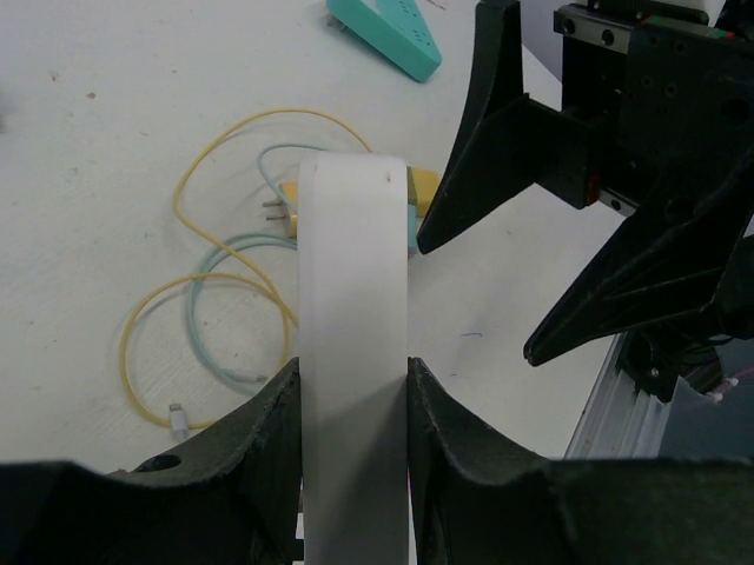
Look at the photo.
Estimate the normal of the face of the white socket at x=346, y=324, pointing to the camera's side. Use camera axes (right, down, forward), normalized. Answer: (0.06, 0.00, -1.00)
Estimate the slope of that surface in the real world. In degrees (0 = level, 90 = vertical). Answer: 31°
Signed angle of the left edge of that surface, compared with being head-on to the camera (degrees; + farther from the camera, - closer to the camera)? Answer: 0
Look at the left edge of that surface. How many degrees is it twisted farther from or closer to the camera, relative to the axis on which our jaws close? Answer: Closer by 3°
